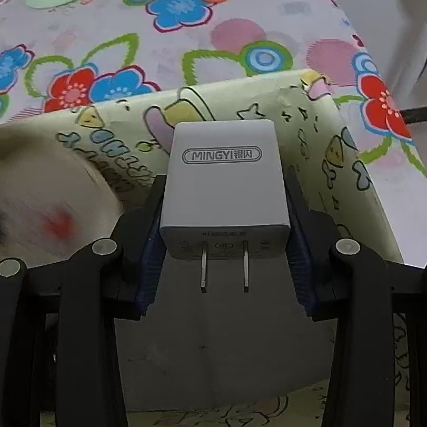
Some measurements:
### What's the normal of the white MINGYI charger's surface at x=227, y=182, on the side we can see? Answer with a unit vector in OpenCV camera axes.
x=-0.10, y=-0.44, z=-0.89

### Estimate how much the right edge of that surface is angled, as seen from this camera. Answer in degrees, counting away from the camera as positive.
-4

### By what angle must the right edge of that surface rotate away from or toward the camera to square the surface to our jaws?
turn it 4 degrees away from the camera

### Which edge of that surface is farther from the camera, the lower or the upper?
the upper edge

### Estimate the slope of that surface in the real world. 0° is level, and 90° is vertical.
5 degrees

